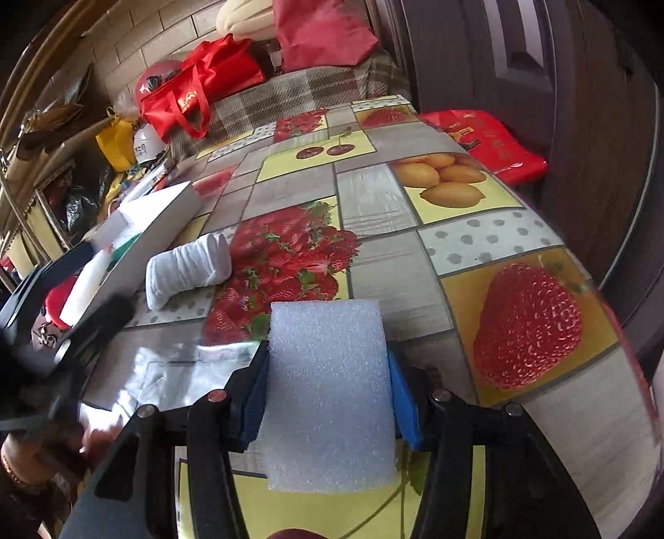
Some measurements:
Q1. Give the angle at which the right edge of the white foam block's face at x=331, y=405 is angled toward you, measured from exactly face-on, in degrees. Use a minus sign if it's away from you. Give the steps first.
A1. Normal (right, down, forward): x=-0.04, y=-0.61, z=-0.79
Result: 3

